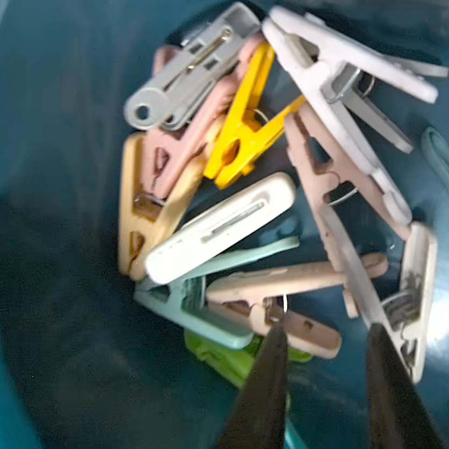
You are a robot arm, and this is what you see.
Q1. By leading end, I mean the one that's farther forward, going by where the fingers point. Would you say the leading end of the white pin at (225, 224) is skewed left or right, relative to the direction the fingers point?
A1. Right.

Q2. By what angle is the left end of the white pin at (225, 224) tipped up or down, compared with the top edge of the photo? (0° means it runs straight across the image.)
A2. 32 deg down.

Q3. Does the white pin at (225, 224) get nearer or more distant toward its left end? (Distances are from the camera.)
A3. More distant.

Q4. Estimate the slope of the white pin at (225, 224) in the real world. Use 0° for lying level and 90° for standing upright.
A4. 17 deg.

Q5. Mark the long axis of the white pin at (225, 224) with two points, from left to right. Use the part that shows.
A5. (147, 273) and (292, 182)

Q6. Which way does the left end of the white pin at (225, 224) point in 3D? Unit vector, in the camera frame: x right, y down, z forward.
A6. (-0.83, 0.48, 0.29)

